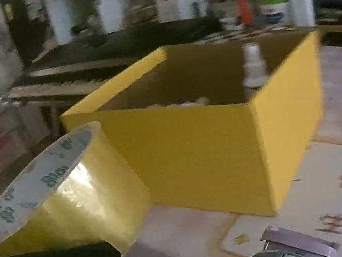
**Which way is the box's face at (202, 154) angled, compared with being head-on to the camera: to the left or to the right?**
to the left

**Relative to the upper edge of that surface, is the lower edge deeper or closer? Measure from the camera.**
deeper

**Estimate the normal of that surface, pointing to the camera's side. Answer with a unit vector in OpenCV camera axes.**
(-0.50, 0.53, -0.69)

